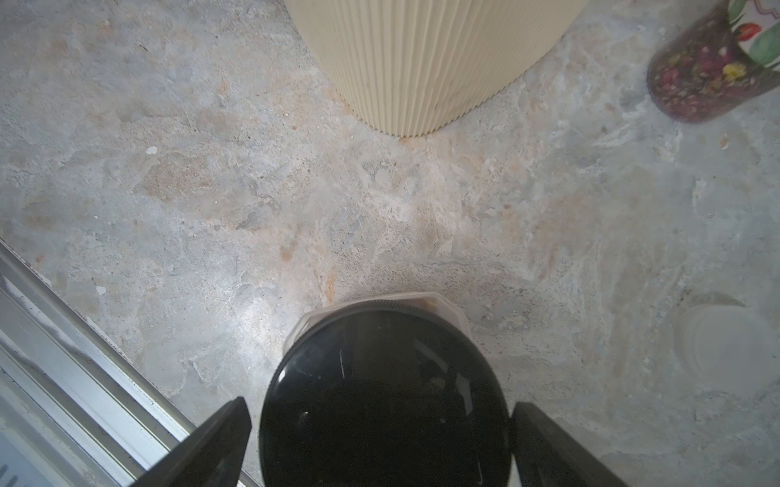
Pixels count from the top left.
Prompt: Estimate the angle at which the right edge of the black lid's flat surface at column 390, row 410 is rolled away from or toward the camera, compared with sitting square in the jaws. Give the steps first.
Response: Normal (right, down, forward): x=-0.01, y=-0.06, z=-1.00
Line between the fingertips: x=1.00, y=0.01, z=0.04
Result: toward by 3 degrees

